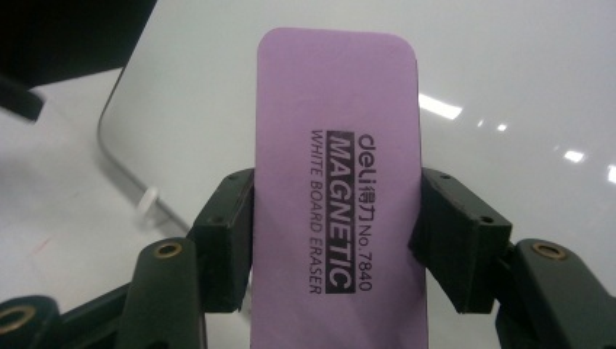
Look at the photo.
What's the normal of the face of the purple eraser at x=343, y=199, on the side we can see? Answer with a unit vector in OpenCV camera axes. [0.06, -0.10, -0.99]
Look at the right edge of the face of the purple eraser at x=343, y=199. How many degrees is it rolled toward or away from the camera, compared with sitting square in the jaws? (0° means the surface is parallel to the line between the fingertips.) away from the camera by 3 deg
